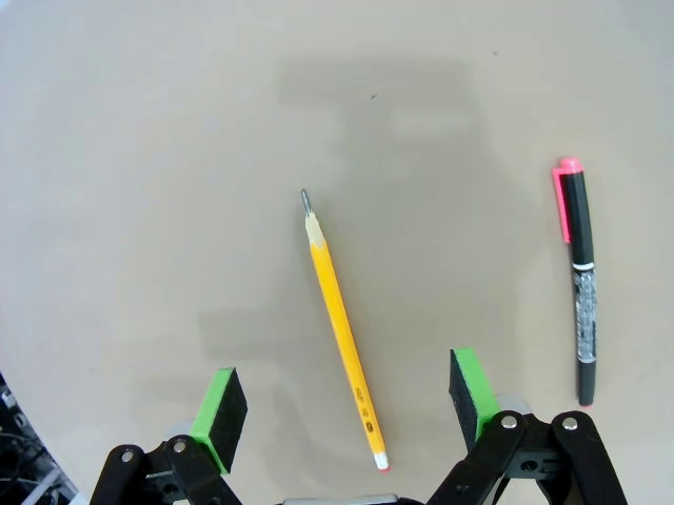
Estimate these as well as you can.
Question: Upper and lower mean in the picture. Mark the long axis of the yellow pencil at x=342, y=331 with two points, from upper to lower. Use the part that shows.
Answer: x=302, y=190 and x=384, y=472

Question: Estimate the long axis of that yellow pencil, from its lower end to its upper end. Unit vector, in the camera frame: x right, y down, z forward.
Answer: (-0.26, -0.94, -0.22)

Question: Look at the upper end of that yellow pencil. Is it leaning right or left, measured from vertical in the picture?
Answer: Left.

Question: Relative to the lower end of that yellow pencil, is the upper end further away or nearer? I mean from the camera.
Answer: Nearer.

